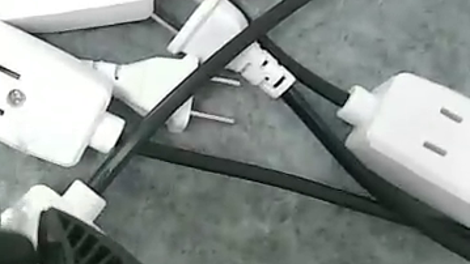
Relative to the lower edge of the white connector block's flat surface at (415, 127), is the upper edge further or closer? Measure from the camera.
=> Further.
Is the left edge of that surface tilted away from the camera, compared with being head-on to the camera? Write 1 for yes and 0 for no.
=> 0
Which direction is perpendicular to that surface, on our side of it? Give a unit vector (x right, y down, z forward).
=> [0.20, -0.14, -0.97]
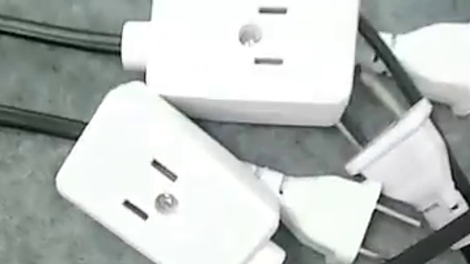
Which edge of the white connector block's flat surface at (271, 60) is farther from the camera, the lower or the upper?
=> Upper.
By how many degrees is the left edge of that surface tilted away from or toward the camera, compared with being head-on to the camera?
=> Toward by 6°.
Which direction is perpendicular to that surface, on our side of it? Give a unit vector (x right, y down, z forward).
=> [0.05, -0.13, -0.99]
